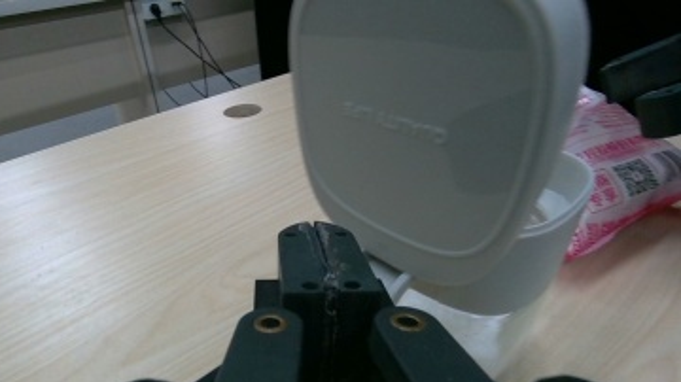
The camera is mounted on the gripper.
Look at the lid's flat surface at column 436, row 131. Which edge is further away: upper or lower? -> the lower edge
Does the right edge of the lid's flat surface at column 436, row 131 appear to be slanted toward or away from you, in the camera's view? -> toward me
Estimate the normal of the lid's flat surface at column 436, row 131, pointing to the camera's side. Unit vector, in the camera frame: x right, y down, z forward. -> [-0.66, 0.39, -0.64]
